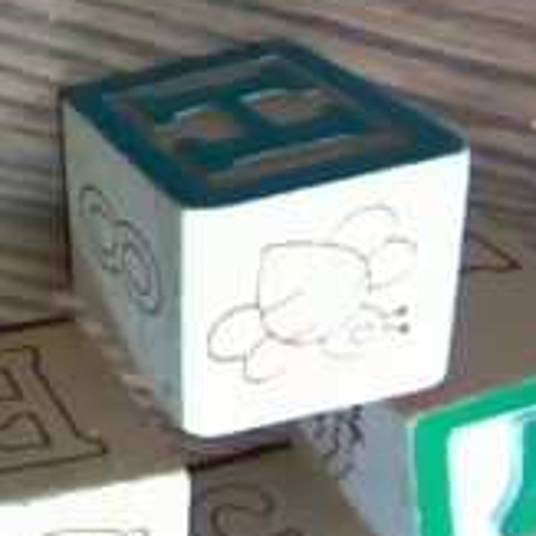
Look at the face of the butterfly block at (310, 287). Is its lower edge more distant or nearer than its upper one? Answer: more distant
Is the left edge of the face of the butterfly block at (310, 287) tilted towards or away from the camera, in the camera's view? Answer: towards
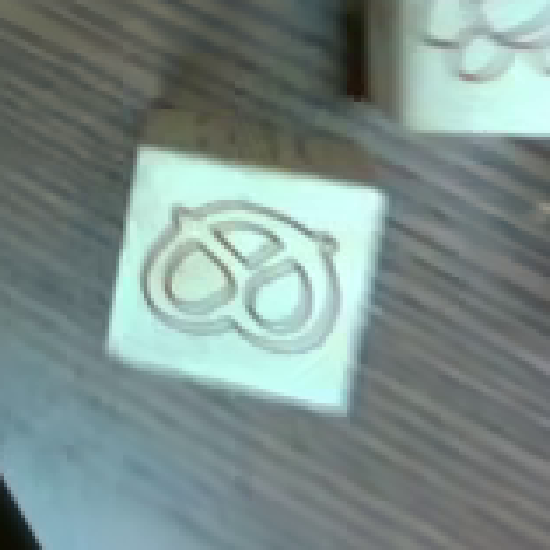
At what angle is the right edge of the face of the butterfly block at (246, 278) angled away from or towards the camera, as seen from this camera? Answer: 0 degrees
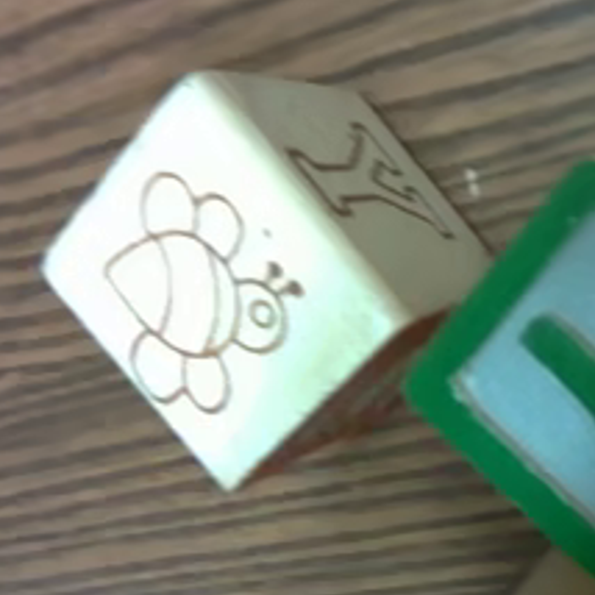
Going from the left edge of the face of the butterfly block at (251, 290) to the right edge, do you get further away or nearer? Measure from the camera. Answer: nearer
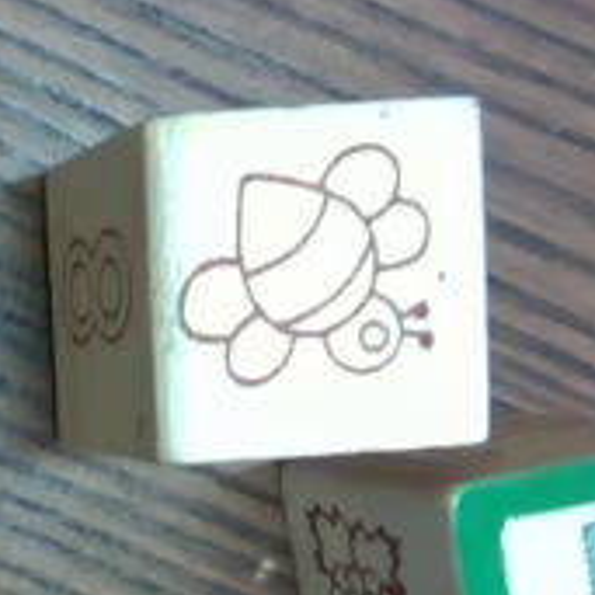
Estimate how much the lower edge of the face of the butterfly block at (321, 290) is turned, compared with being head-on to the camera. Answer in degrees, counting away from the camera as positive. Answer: -3
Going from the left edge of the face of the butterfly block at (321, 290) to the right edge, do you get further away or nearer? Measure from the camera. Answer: further away
